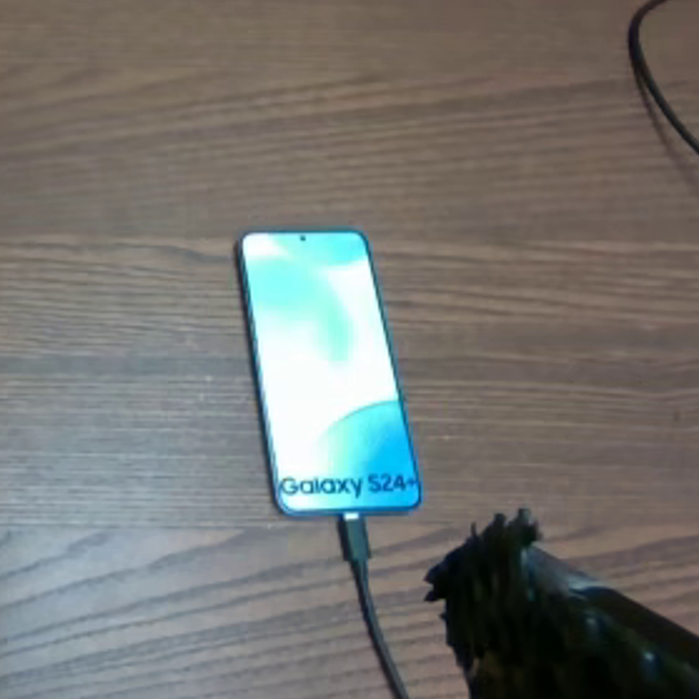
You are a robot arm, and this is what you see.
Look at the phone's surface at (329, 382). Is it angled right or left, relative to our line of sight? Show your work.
Normal (right, down, forward): x=0.37, y=-0.31, z=-0.88
Result: Right.

